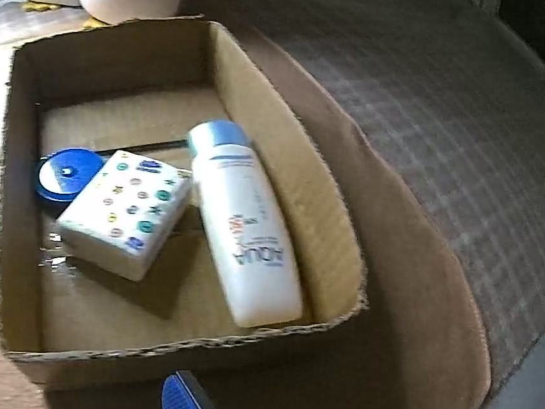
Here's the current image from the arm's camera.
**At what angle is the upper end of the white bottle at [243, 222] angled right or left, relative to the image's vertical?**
Left by 16 degrees

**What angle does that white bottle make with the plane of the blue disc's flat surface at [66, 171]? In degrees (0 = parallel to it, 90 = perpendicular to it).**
1 degree

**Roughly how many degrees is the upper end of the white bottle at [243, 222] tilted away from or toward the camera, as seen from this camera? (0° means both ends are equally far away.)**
Away by 37 degrees

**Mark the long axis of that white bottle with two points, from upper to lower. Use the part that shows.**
[208, 121] and [267, 326]

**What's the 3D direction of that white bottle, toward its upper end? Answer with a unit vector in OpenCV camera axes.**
[-0.28, -0.77, 0.58]

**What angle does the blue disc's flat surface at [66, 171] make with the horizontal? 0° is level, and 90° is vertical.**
1 degree

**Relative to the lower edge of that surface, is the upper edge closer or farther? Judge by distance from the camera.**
Farther

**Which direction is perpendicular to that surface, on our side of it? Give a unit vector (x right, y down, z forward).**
[0.24, -0.62, -0.75]

